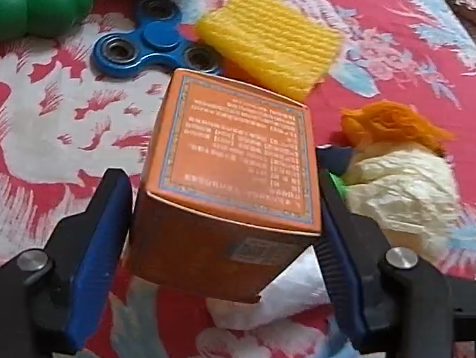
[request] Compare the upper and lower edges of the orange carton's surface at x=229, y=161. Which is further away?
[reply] upper
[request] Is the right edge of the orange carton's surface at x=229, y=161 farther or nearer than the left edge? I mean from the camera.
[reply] farther
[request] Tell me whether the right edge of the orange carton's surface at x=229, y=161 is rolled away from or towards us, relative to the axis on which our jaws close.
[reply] away
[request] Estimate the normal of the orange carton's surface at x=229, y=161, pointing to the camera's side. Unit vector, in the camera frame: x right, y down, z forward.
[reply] x=0.30, y=-0.51, z=-0.81
